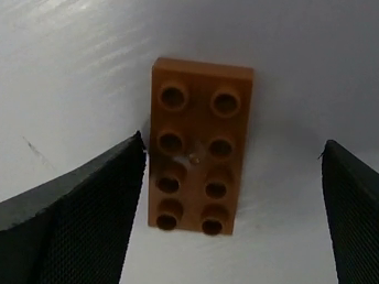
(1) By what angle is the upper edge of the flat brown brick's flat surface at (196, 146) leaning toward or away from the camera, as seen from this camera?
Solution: toward by 32 degrees
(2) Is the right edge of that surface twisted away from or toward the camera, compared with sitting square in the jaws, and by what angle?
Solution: away by 2 degrees
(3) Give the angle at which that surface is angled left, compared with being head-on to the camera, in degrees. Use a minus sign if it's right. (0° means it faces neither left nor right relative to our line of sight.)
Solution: 6
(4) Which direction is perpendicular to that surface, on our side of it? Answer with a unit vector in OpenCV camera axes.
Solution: [-0.10, 0.53, -0.85]
